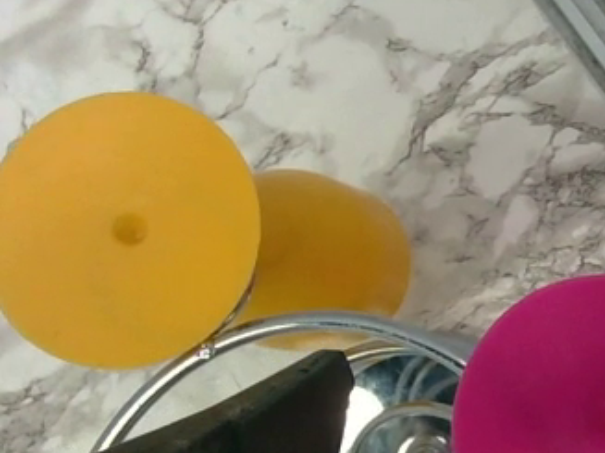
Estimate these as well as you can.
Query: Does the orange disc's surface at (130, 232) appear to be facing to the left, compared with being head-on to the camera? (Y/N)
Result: Y
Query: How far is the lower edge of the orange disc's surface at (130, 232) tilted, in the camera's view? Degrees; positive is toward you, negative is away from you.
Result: 8
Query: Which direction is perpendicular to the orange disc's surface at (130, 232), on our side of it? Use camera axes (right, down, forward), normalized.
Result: x=-0.34, y=-0.13, z=-0.93
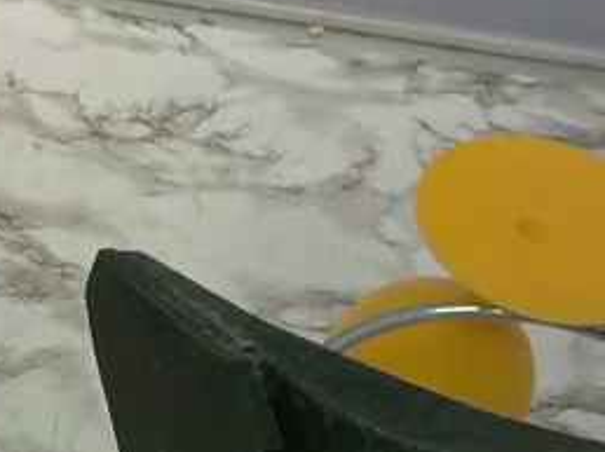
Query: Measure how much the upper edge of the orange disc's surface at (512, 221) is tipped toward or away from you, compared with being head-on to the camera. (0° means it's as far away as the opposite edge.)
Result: 37 degrees away
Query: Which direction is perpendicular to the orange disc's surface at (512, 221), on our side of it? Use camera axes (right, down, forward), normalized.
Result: x=0.23, y=-0.56, z=-0.80
